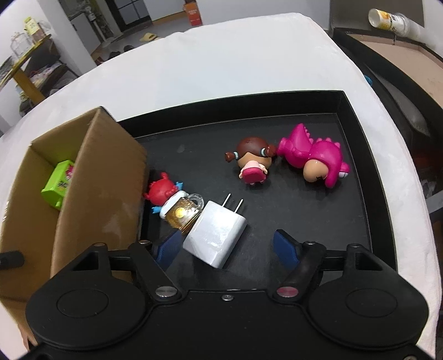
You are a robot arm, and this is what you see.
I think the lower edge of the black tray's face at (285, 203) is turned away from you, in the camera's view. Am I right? no
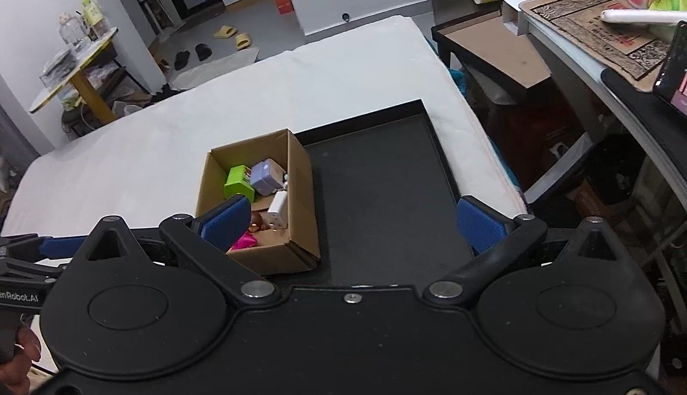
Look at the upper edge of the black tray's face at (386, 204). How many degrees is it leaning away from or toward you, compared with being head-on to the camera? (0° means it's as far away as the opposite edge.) 29° away
